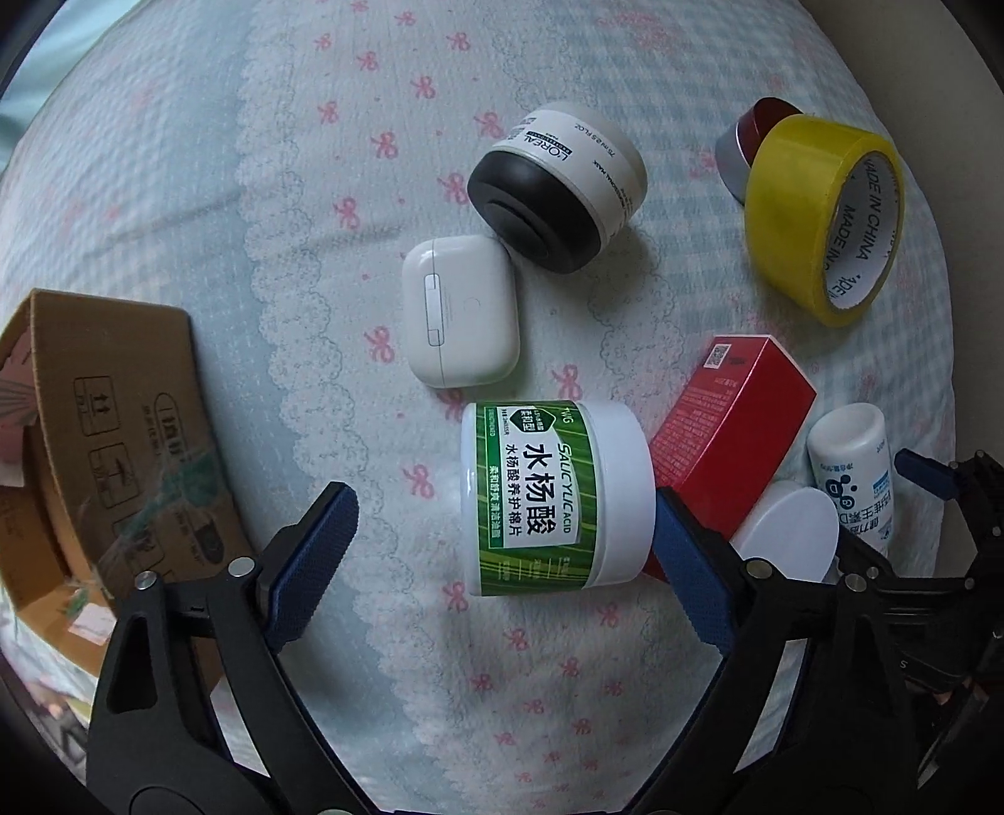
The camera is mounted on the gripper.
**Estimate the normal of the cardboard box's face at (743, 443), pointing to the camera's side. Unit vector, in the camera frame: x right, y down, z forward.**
[0.02, 0.17, -0.98]

